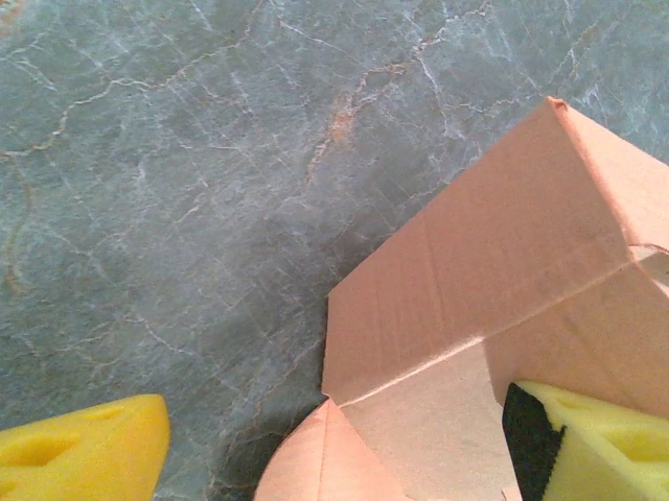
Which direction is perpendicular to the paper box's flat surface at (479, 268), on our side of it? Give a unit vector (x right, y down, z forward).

x=-0.84, y=-0.34, z=-0.42

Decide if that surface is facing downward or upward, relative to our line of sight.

up

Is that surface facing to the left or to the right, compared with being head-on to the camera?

left

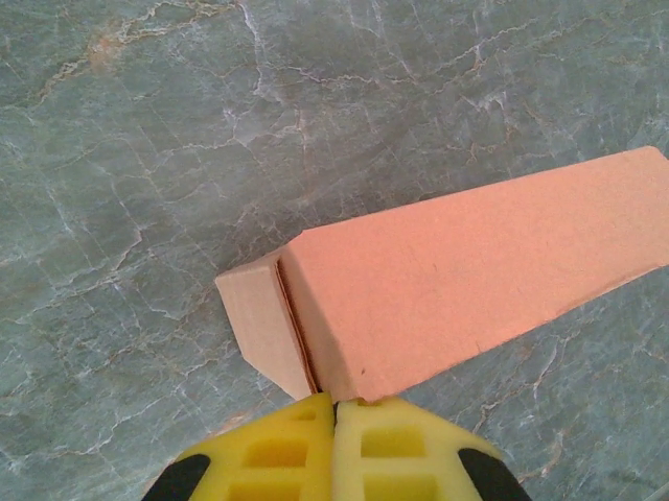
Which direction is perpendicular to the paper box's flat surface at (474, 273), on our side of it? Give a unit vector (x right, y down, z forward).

x=0.30, y=-0.43, z=-0.85

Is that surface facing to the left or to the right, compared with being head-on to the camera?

right

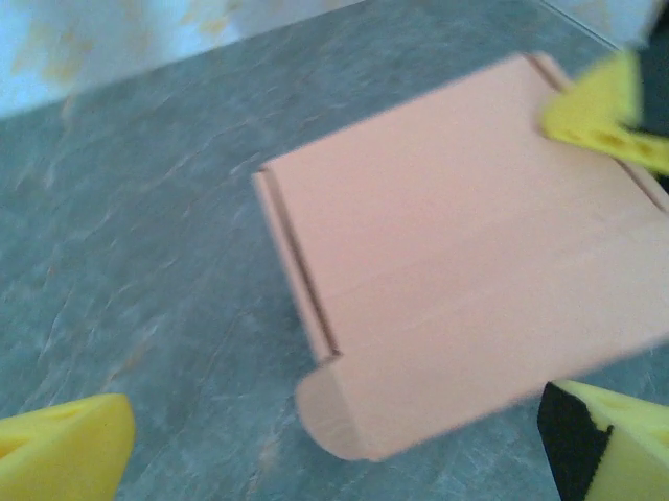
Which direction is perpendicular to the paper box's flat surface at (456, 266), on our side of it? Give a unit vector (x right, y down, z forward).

x=-0.16, y=-0.39, z=-0.91

